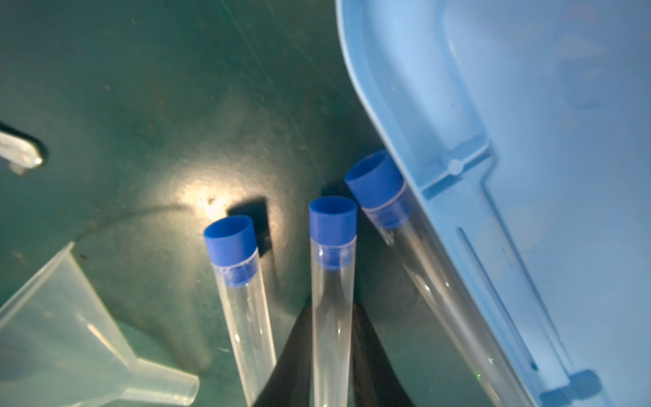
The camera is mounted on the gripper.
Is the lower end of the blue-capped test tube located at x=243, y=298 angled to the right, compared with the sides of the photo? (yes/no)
yes

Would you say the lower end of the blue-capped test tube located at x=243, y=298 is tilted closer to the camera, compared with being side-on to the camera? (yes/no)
no

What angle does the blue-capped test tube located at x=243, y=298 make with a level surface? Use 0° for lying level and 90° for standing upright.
6 degrees

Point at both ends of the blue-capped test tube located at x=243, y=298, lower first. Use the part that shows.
x=264, y=397 and x=226, y=217

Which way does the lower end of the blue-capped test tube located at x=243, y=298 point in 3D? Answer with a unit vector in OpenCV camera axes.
[0.02, 0.89, 0.46]

